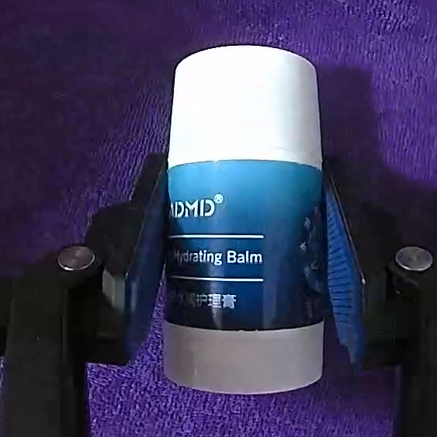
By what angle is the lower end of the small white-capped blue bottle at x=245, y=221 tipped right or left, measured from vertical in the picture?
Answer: left by 3 degrees
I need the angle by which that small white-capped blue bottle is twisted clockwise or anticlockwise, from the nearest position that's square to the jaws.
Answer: clockwise by 3 degrees
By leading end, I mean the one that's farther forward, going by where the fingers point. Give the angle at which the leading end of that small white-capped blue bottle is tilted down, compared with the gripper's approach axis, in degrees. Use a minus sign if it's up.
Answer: -50
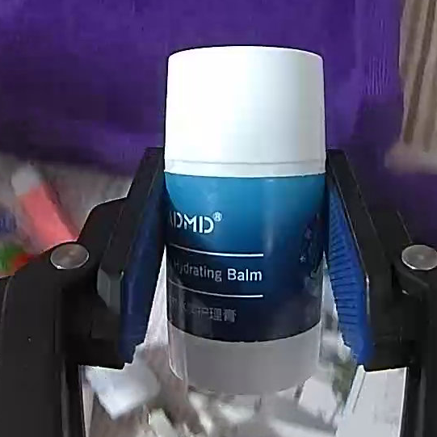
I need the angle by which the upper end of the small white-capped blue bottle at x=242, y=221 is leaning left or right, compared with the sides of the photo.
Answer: left by 2 degrees
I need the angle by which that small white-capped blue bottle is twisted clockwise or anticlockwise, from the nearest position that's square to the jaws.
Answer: anticlockwise by 3 degrees
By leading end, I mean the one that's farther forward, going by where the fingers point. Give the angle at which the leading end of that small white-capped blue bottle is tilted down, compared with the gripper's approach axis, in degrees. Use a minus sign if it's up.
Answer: -57
